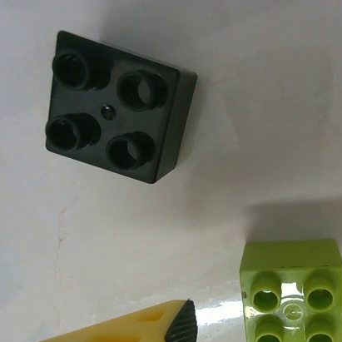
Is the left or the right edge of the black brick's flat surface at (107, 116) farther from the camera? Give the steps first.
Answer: Normal (right, down, forward): (-0.26, 0.23, -0.94)
Result: left
